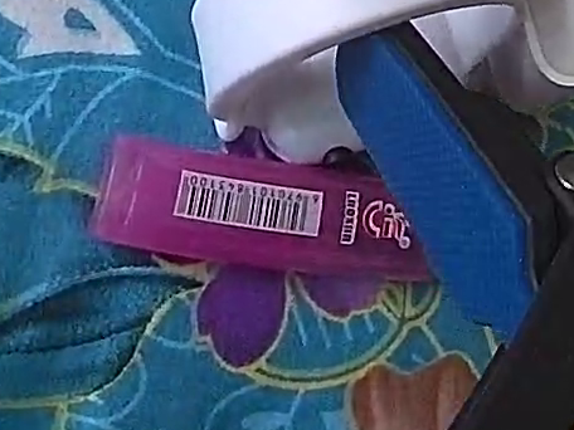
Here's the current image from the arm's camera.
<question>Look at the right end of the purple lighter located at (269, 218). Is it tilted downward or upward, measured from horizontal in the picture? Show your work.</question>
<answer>Ends: right (438, 240); left (101, 182)
Result: down</answer>
